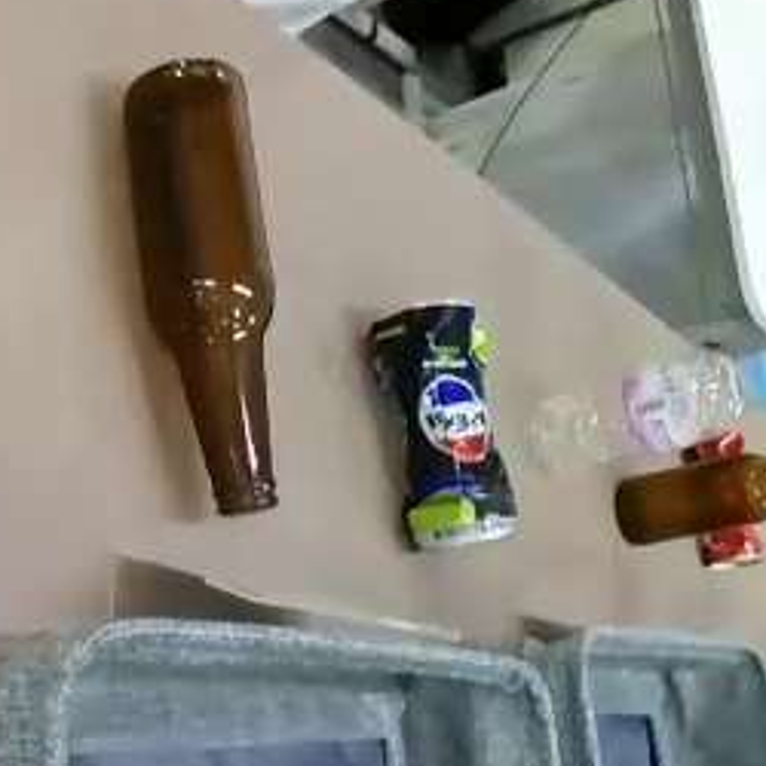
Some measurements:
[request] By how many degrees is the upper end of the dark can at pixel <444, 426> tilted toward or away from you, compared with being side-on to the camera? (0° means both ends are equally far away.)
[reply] Away from me by 7°.
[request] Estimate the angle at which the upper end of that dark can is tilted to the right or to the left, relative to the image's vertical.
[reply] To the left by 12°.
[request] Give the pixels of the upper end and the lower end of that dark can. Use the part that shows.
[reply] <419, 307> and <470, 545>
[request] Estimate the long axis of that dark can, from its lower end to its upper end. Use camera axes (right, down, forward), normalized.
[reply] (-0.20, -0.96, 0.18)
